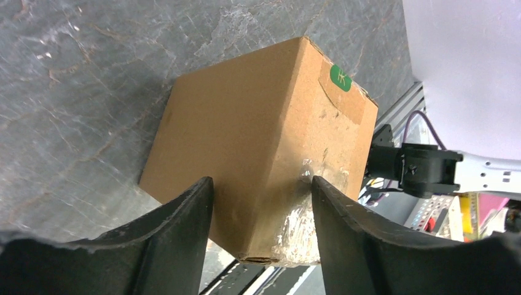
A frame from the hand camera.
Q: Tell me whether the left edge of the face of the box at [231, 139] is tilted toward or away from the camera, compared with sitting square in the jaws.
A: Away.
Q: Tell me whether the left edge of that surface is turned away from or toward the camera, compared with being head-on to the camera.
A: Away.
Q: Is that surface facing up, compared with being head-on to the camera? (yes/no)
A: Yes.
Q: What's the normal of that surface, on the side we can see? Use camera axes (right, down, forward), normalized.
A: (-0.73, -0.28, -0.62)
